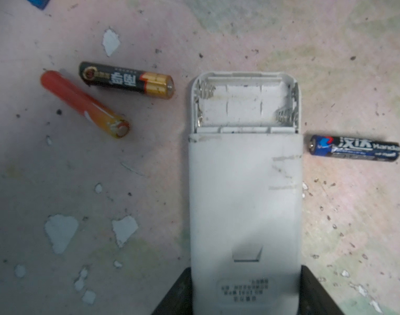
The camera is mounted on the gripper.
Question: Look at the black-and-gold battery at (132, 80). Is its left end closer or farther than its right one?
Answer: Farther

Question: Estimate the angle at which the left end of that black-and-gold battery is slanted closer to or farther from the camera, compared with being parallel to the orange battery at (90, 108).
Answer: Closer by 5 deg

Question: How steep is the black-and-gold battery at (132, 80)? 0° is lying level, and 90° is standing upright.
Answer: 0 deg

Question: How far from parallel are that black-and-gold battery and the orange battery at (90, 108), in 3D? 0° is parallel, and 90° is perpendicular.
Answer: 23 deg

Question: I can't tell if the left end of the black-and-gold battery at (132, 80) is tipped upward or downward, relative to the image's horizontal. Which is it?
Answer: Up

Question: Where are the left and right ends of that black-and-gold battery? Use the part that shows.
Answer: (78, 70) and (174, 89)

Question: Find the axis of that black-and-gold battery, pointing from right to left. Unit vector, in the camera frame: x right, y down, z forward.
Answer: (-0.95, -0.17, 0.25)

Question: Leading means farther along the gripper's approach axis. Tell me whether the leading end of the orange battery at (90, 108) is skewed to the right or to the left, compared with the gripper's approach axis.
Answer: Left

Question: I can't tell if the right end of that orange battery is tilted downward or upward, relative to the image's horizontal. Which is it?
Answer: Down

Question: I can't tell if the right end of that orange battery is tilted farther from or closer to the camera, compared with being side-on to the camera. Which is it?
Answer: Closer

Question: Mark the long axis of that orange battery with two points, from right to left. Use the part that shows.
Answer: (126, 134) and (42, 74)

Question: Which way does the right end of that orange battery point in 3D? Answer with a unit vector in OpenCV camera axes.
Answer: (0.80, 0.55, -0.25)

